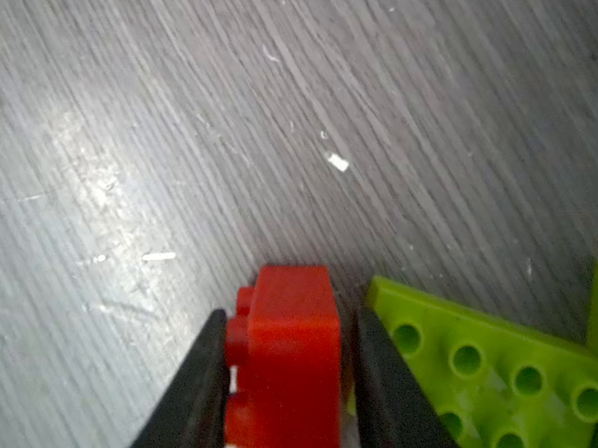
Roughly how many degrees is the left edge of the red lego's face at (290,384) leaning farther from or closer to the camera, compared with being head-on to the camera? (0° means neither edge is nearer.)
Farther from the camera by 1 degree
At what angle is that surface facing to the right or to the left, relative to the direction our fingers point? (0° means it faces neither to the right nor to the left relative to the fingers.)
To the left by 1 degree
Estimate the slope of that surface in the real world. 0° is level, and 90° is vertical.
5 degrees
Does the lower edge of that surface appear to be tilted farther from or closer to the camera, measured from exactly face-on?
Farther from the camera
